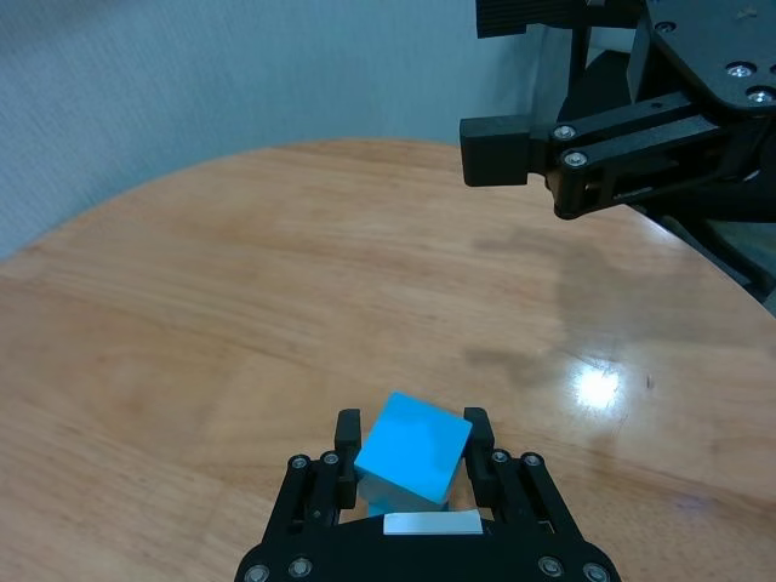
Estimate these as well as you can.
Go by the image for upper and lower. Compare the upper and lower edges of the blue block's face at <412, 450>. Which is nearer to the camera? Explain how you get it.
Normal (right, down, forward): [0.01, -0.65, -0.76]
Result: The lower edge
